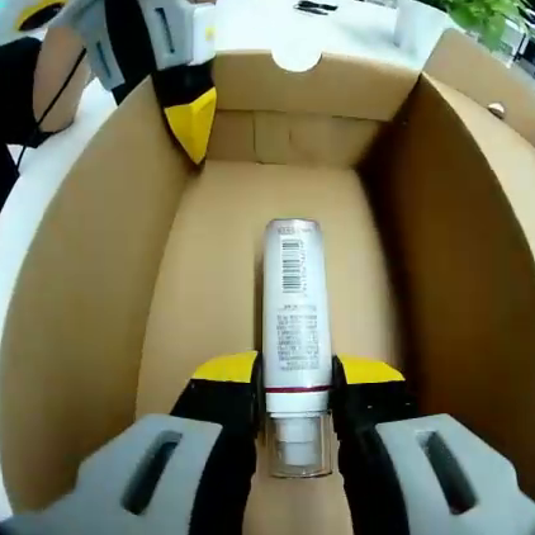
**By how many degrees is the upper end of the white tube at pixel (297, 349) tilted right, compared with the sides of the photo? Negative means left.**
-3

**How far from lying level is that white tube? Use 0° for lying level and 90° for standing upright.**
2 degrees

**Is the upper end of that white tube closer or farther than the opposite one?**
farther

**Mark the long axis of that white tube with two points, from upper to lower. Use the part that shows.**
(290, 219) and (302, 476)

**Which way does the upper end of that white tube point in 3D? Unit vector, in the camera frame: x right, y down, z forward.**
[0.00, -0.89, 0.47]

